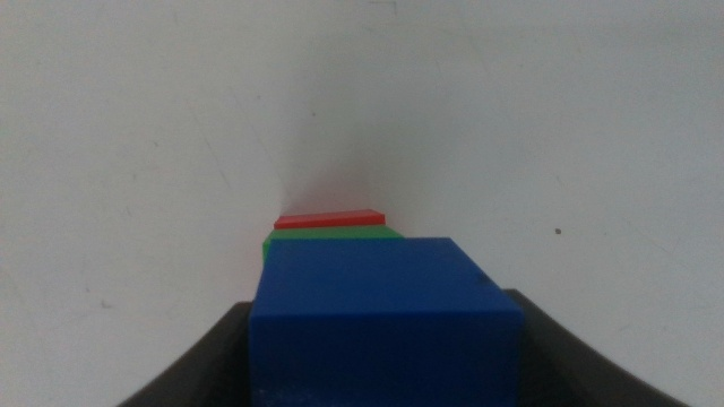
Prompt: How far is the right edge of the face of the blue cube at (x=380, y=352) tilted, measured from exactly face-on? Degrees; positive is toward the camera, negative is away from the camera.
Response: -11

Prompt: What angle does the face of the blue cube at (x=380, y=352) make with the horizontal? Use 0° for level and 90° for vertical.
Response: 7°

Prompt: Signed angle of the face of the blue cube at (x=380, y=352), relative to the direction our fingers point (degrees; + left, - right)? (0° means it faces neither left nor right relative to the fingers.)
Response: -10

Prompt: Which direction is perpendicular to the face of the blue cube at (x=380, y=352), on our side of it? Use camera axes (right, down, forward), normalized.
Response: x=0.14, y=-0.02, z=-0.99

